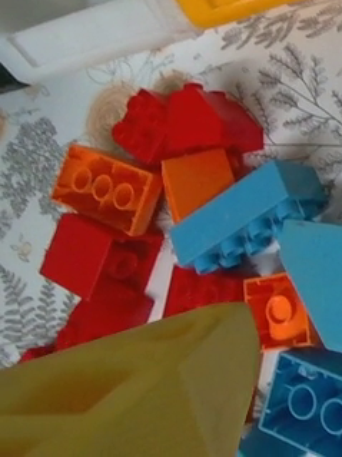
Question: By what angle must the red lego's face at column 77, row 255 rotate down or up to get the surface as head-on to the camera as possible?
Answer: 0 degrees

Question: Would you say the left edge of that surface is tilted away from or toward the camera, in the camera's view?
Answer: Away from the camera

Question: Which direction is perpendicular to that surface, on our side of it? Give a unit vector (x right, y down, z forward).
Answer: x=-0.71, y=-0.02, z=-0.70

